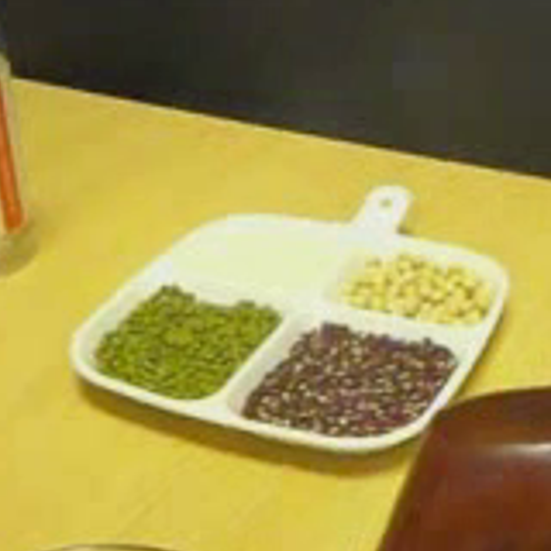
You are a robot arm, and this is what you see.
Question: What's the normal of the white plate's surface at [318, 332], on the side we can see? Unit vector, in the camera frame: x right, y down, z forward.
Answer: [-0.08, -0.84, -0.54]

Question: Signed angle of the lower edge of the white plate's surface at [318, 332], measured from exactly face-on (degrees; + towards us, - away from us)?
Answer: 54

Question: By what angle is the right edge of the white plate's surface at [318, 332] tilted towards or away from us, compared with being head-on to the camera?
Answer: Towards by 6 degrees

